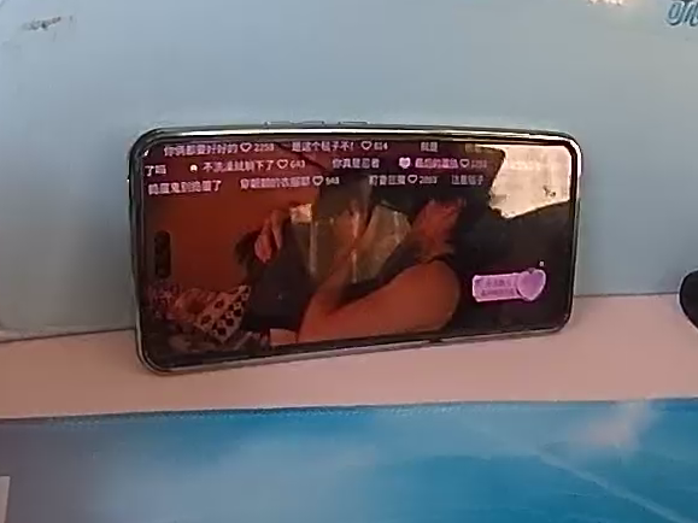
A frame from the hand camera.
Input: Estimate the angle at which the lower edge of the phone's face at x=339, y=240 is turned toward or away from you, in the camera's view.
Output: Away by 7 degrees
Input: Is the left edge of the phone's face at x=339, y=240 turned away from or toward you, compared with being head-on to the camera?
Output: Toward
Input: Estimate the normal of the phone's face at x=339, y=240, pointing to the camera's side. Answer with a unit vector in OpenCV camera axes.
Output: (0.40, 0.14, -0.91)
